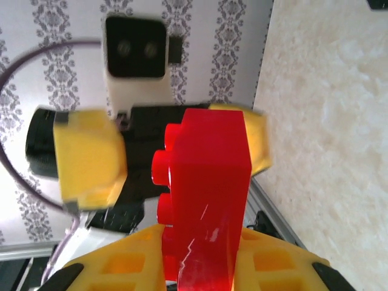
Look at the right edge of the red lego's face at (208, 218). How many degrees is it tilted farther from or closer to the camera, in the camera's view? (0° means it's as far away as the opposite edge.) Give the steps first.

Normal (right, down, forward): [-0.09, 0.46, -0.88]
Result: Closer by 4 degrees

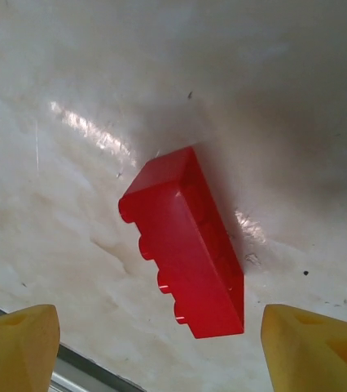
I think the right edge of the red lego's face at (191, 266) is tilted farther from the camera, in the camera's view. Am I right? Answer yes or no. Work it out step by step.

Normal (right, down, forward): [-0.17, 0.45, -0.88]
Result: No

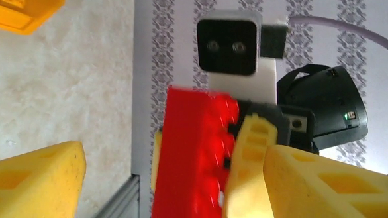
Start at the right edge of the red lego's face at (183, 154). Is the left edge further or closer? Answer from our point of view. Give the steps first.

Normal (right, down, forward): [-0.33, 0.02, -0.94]
Result: Further

